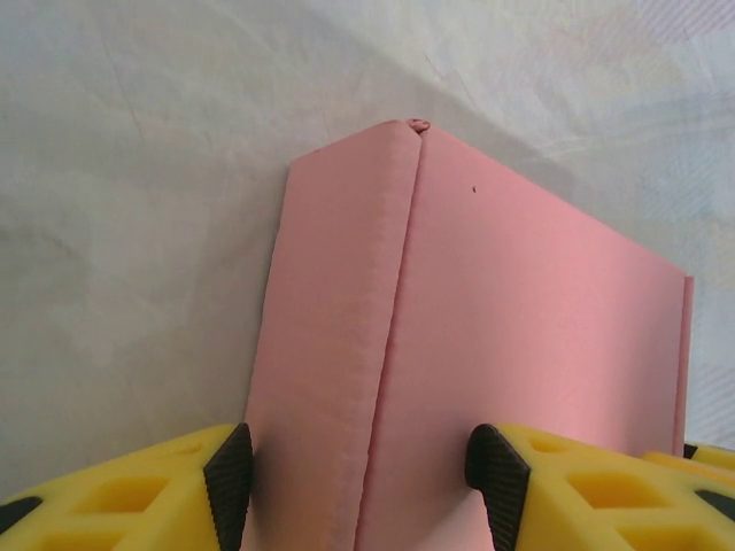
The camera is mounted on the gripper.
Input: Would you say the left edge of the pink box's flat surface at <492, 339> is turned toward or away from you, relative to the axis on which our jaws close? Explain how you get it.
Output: Normal (right, down, forward): x=0.61, y=0.03, z=-0.79
Line between the fingertips: x=1.00, y=-0.01, z=0.01
Result: toward
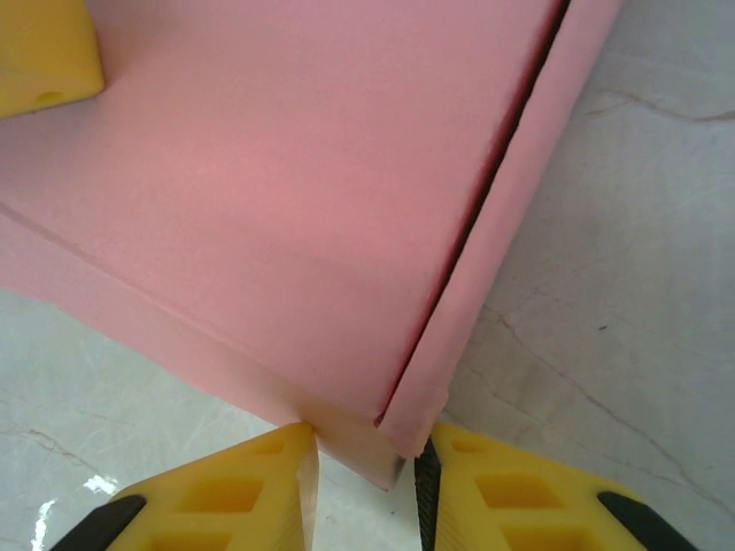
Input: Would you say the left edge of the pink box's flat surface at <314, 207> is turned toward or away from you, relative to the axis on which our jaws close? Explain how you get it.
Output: Normal (right, down, forward): x=-0.17, y=-0.02, z=-0.98
Line between the fingertips: x=1.00, y=-0.01, z=0.00
Result: away
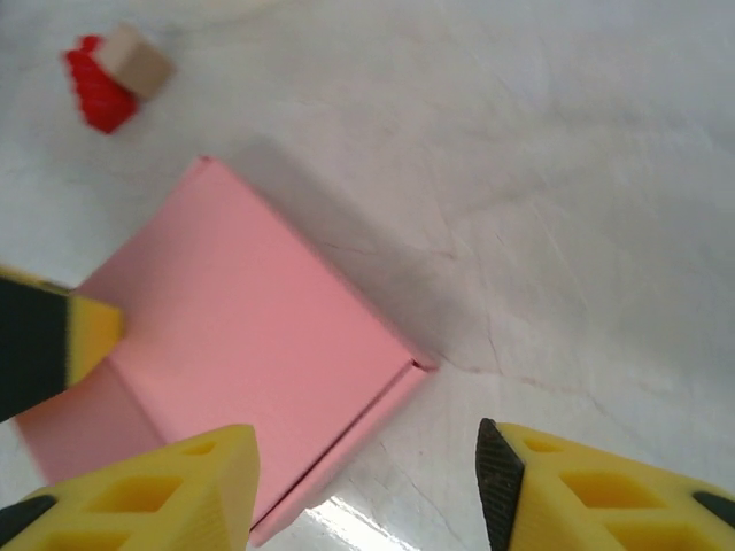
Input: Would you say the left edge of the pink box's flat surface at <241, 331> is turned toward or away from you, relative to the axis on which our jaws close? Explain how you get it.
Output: Normal (right, down, forward): x=-0.24, y=-0.24, z=-0.94
Line between the fingertips: x=1.00, y=-0.01, z=0.00
Result: away
